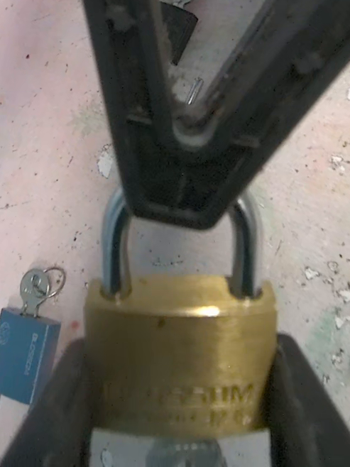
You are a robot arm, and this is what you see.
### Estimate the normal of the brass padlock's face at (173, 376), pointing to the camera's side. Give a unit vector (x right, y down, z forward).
x=-0.04, y=0.50, z=-0.86

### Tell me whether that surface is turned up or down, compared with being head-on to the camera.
Down.

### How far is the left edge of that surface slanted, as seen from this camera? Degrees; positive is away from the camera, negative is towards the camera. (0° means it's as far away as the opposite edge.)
4

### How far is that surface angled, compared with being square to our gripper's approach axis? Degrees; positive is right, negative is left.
-3

